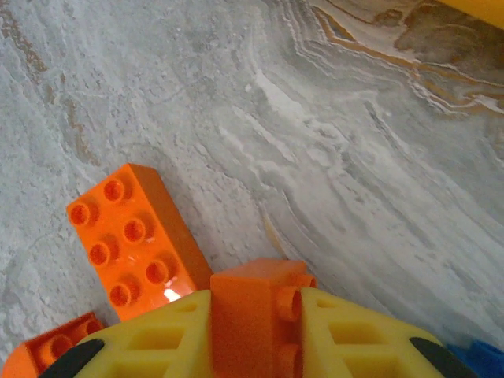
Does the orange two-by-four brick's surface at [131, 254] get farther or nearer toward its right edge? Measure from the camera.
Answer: Nearer
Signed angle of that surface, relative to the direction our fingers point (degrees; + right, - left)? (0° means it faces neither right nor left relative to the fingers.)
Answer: -15
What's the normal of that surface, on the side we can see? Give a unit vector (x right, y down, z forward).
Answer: (-0.23, -0.06, -0.97)
